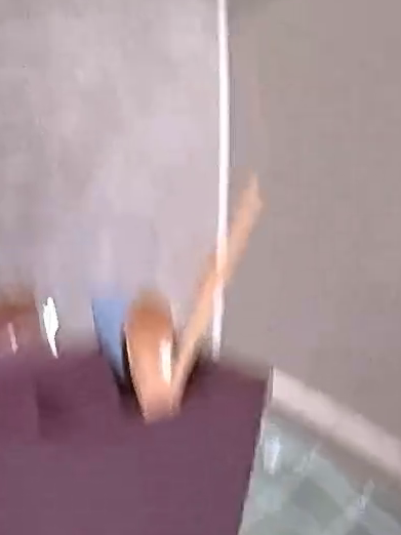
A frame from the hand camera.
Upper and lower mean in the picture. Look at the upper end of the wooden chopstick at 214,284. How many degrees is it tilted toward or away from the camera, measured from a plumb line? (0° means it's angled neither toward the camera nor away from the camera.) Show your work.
Ends: upper 261,180; lower 167,390
Axis, lower to upper (right, down, forward): (0.38, -0.84, 0.38)
Up: (0.08, -0.98, -0.17)
Result: 34 degrees away from the camera
